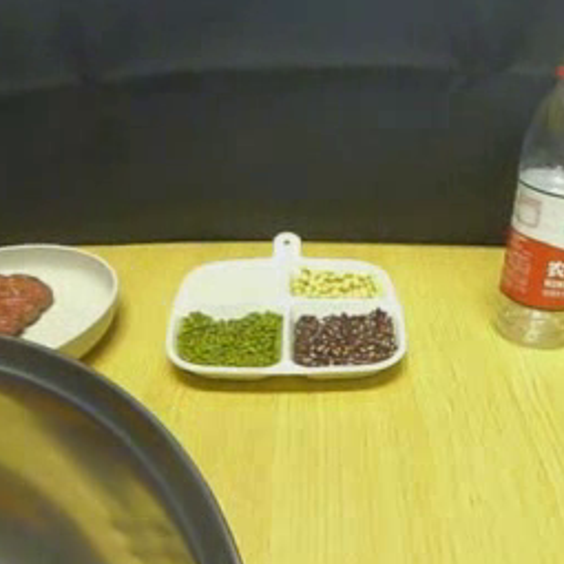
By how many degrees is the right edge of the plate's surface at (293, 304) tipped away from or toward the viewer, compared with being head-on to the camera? Toward the viewer by 2 degrees
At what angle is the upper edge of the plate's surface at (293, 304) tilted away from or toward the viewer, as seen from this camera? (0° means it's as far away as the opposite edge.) Away from the viewer by 58 degrees
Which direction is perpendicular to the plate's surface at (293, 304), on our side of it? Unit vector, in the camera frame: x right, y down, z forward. (-0.03, -0.86, -0.51)
